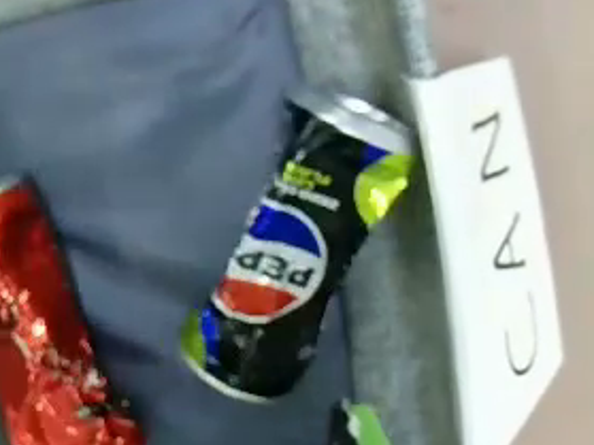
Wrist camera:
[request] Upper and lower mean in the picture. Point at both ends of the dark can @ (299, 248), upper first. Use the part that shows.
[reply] (374, 107) and (221, 388)
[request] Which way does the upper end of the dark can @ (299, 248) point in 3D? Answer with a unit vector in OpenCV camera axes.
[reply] x=0.44, y=-0.83, z=-0.35
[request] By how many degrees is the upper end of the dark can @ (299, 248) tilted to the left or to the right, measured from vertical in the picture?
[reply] Right by 29°.
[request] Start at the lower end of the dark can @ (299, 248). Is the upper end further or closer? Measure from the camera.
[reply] Closer.
